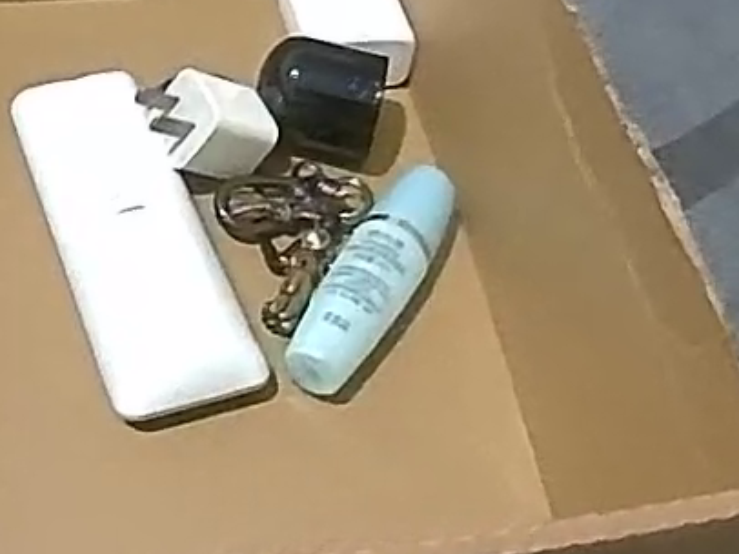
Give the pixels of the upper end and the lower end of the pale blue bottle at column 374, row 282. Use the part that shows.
column 445, row 172 and column 300, row 390

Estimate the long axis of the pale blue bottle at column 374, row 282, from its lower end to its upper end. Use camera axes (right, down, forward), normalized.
x=0.47, y=-0.69, z=0.55

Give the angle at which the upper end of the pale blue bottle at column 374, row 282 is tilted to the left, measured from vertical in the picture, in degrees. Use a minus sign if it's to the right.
-34

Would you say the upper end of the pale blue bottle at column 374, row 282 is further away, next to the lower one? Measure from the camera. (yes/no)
yes

